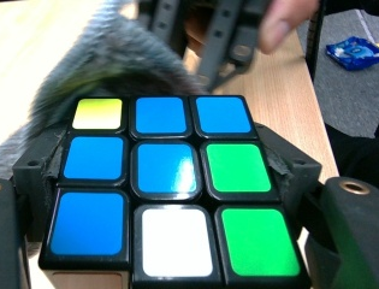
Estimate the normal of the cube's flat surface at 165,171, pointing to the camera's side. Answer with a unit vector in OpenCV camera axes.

[0.12, -0.64, -0.76]

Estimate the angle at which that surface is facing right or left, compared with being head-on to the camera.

4 degrees right

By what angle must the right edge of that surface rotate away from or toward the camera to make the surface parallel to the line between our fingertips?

turn it 2 degrees away from the camera

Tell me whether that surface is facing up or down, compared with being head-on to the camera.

up

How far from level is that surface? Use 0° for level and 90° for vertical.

8 degrees

